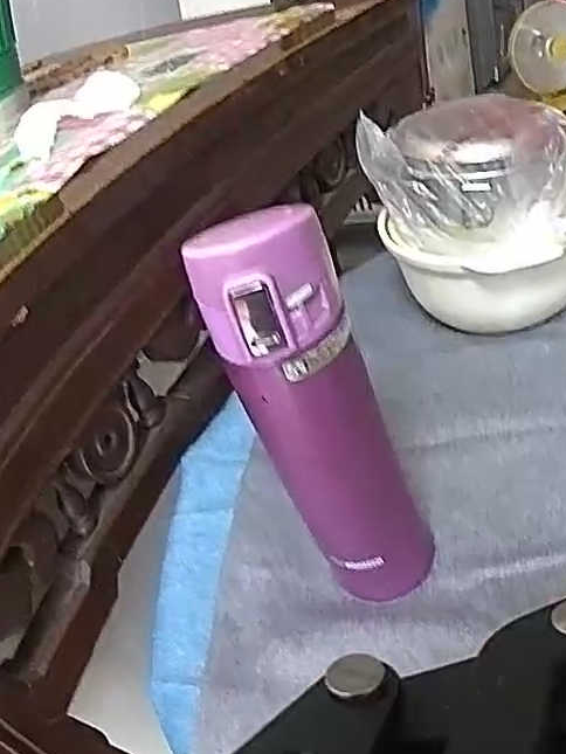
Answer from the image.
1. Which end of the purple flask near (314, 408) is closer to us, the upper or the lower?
upper
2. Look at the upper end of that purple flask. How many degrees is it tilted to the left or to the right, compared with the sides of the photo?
left by 23 degrees
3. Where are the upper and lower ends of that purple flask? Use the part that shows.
(245, 212) and (404, 596)
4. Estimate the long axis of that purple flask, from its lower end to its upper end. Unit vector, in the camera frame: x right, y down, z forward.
[-0.31, -0.74, -0.60]
